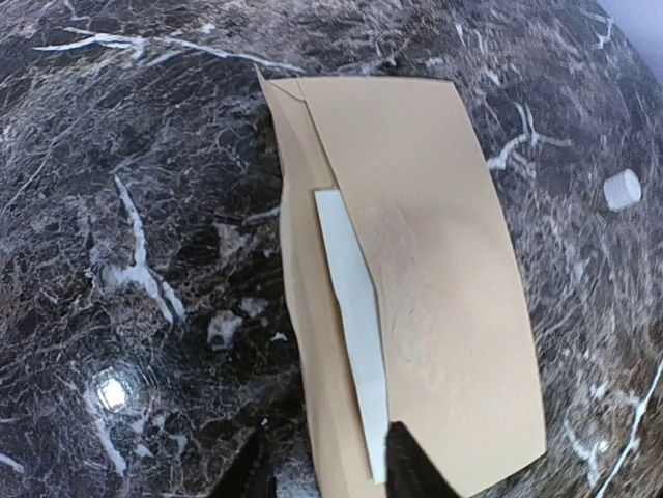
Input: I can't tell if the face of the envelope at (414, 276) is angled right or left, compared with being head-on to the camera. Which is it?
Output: right
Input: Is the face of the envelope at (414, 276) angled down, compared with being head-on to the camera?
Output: no
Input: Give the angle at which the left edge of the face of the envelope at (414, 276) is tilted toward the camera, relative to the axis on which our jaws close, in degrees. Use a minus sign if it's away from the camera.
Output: 12
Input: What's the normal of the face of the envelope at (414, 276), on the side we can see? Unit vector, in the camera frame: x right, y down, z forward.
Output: x=0.22, y=-0.24, z=-0.95
